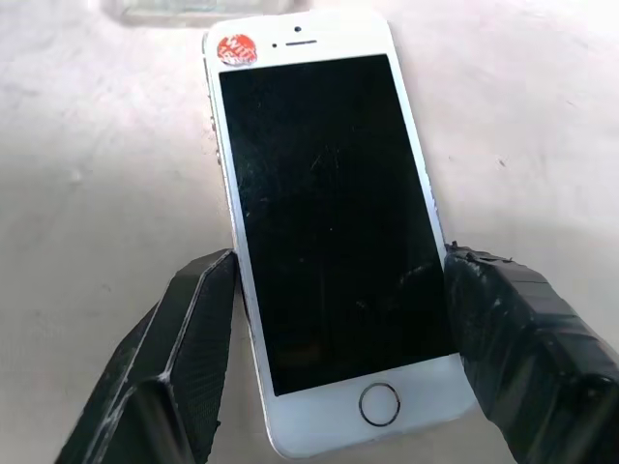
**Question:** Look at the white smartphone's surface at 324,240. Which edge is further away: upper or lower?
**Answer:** upper

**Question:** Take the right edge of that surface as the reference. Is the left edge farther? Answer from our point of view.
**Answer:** no

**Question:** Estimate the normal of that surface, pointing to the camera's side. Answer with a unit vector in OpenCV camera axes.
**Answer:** [0.12, -0.22, -0.97]

